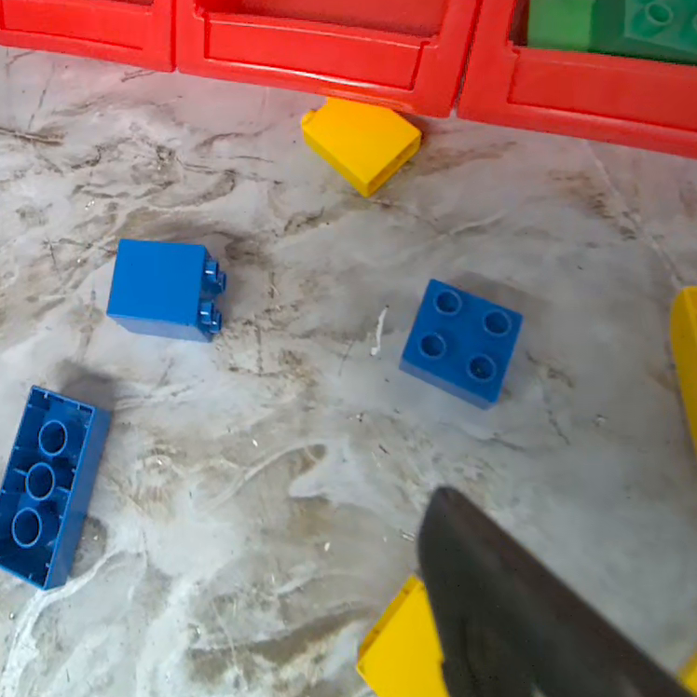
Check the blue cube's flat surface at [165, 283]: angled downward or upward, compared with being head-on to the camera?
Up.

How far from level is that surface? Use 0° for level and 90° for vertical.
1 degree.

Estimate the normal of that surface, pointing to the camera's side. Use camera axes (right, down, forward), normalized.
[-0.01, -0.19, -0.98]

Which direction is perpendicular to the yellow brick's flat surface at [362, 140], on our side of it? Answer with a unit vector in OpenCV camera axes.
[-0.05, -0.14, -0.99]

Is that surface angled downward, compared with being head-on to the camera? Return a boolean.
False

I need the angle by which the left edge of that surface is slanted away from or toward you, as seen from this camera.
2 degrees away.

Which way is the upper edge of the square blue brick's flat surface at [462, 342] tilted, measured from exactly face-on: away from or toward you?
Away.

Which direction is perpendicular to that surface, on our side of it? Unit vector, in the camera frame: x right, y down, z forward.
[0.06, -0.18, -0.98]

